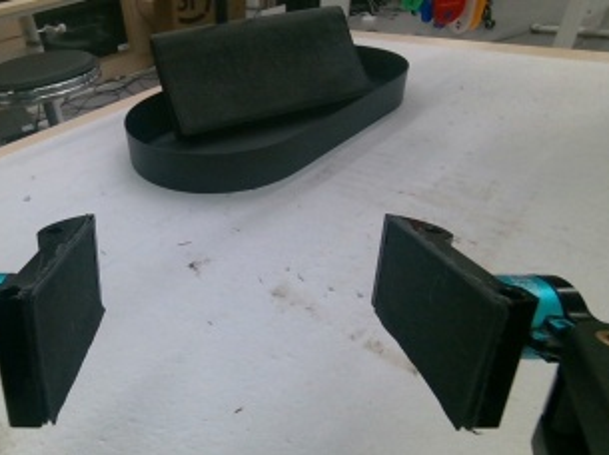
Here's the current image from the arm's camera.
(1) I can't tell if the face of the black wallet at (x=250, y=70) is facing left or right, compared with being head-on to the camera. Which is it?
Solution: Right
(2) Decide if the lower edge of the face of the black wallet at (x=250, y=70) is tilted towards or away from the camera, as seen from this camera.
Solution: Towards
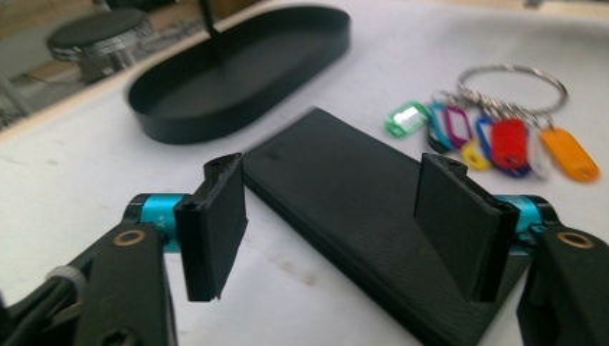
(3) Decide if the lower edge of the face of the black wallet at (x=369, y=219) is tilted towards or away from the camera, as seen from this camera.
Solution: Towards
